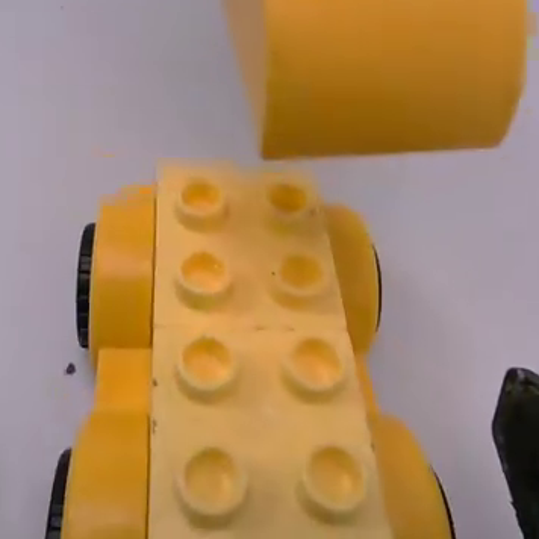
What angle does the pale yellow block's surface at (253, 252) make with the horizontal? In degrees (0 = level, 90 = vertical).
5 degrees
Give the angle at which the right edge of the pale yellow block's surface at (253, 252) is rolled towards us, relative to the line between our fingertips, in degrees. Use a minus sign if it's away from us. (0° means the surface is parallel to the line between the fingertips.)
-3
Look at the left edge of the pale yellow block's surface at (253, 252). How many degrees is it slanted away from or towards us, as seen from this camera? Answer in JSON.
{"direction": "towards", "degrees": 6}
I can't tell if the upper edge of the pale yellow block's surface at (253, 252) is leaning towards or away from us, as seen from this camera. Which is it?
away
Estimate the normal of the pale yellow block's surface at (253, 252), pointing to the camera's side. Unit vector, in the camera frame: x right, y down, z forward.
x=0.11, y=-0.53, z=-0.84
